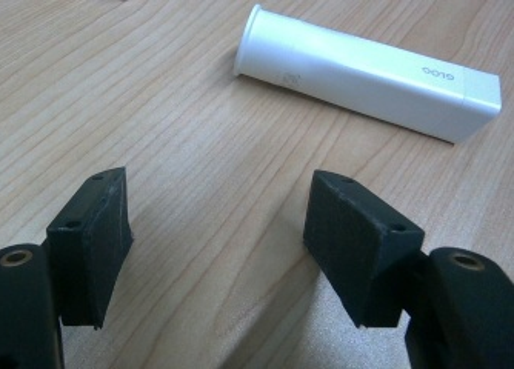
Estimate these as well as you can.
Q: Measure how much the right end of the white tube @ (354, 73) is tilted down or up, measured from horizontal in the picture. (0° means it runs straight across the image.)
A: 17° down
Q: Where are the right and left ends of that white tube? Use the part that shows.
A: (495, 117) and (242, 37)
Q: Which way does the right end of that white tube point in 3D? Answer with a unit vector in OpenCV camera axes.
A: x=0.93, y=0.35, z=0.06
